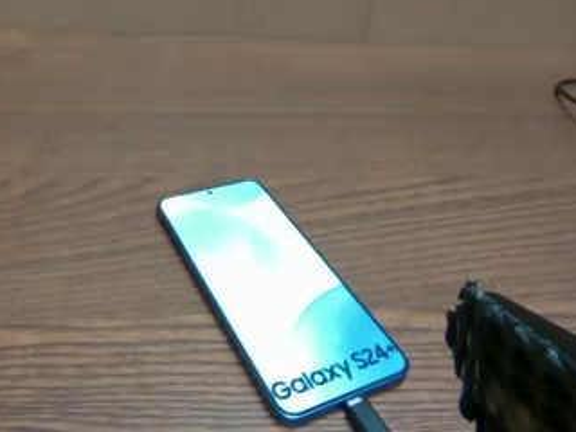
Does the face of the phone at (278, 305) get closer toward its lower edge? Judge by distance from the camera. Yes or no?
Yes
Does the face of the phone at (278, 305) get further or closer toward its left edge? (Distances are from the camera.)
Closer
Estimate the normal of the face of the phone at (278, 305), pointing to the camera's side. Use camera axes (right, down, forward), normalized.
(0.15, -0.75, -0.65)
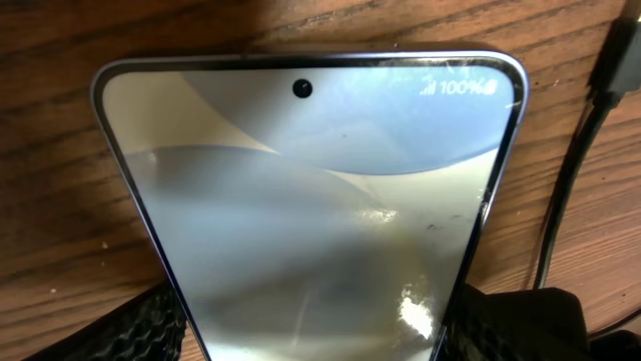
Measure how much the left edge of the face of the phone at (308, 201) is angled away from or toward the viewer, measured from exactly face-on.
2° toward the viewer
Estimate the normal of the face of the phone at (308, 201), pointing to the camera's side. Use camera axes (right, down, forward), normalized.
(0.06, 0.51, -0.86)
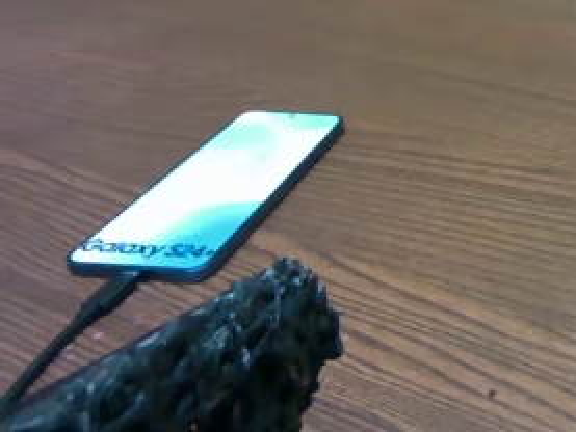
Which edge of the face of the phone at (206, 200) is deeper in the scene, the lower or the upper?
The upper edge
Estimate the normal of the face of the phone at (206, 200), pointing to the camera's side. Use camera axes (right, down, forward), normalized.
(-0.24, -0.80, -0.55)
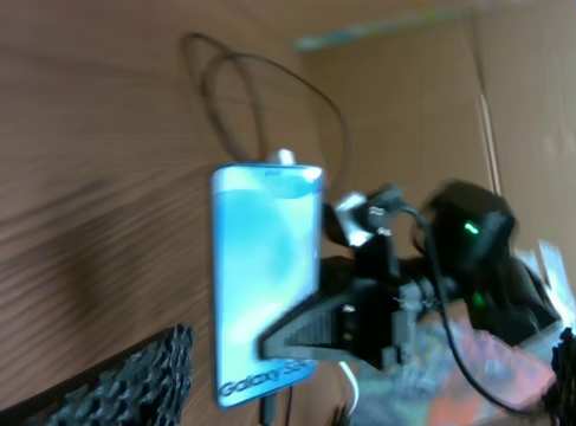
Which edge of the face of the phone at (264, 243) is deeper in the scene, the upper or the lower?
The lower edge
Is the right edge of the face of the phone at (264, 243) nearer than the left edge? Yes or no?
No
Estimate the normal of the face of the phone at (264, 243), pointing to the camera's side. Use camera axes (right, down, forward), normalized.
(0.49, 0.18, -0.85)
